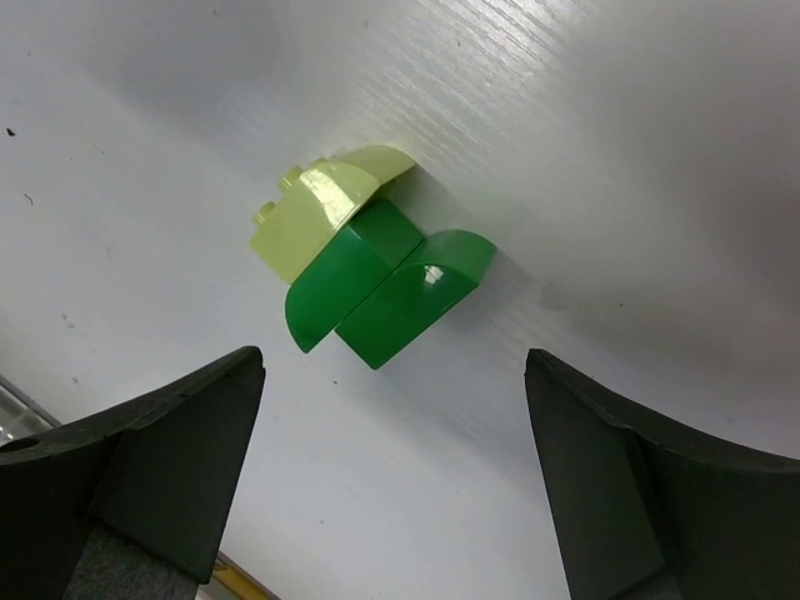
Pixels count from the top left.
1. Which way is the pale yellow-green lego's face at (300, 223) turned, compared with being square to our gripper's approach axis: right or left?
Left
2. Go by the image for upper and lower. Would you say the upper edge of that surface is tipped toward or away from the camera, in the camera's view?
Toward
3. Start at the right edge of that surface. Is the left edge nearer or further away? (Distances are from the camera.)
Further away
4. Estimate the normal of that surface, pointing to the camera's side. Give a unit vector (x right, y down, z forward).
(-0.33, 0.41, -0.85)
